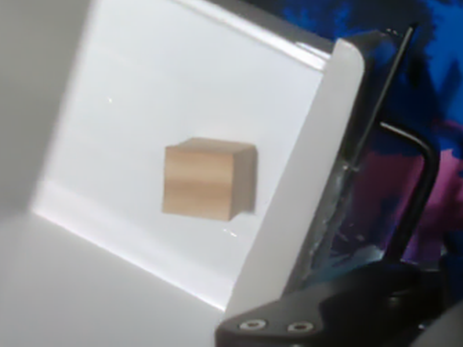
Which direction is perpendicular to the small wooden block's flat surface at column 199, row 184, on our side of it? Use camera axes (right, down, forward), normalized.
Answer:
[-0.30, 0.12, -0.95]
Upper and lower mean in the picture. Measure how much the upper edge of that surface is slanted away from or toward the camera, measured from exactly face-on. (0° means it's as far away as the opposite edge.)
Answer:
8° toward the camera
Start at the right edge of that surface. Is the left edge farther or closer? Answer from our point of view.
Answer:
farther
